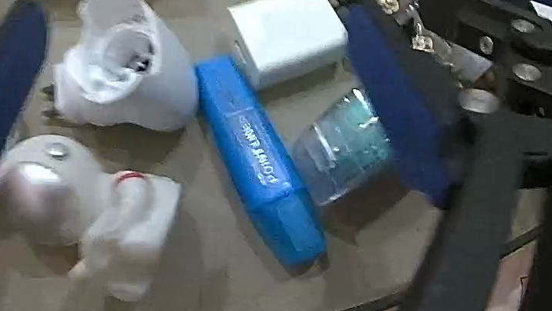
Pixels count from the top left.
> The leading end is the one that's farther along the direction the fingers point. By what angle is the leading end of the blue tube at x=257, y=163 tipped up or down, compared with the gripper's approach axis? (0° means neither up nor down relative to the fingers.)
23 deg up
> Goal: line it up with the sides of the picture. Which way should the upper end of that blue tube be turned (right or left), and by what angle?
Turn it 26 deg right
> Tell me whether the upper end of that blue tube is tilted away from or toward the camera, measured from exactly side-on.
Away
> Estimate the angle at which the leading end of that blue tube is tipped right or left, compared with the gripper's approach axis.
22 deg left
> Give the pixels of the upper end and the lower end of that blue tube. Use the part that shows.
x=208, y=59 and x=308, y=263
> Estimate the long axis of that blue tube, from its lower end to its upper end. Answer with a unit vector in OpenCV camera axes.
(-0.43, -0.87, 0.21)
